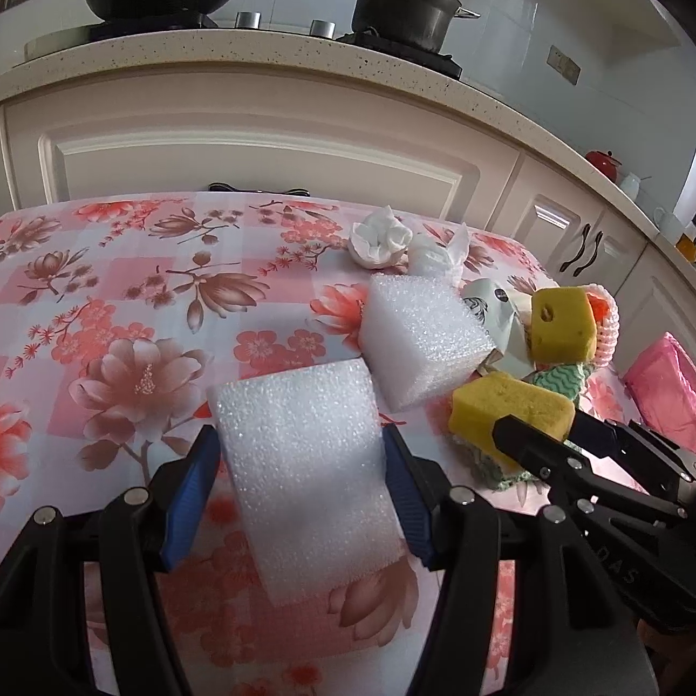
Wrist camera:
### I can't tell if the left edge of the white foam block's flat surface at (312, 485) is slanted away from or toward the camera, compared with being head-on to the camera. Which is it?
toward

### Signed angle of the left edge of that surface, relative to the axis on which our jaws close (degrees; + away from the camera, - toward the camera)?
-15

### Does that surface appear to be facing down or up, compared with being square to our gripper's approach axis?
up

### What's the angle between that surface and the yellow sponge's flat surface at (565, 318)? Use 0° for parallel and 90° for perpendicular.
65 deg

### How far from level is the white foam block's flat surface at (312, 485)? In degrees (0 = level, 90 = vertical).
33 deg

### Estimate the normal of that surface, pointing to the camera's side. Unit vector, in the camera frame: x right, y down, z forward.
(0.41, -0.13, -0.90)

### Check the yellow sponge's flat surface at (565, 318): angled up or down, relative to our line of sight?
up

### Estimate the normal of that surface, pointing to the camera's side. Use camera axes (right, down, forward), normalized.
(-0.45, -0.69, -0.57)

